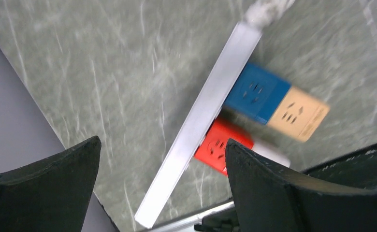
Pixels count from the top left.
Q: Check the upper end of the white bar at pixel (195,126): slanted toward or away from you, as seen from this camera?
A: toward
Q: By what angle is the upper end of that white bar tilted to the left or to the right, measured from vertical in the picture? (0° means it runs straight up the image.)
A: 28° right
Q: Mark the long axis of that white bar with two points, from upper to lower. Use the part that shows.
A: (249,25) and (141,224)
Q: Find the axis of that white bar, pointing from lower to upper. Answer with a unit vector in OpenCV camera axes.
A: (0.45, -0.86, -0.22)
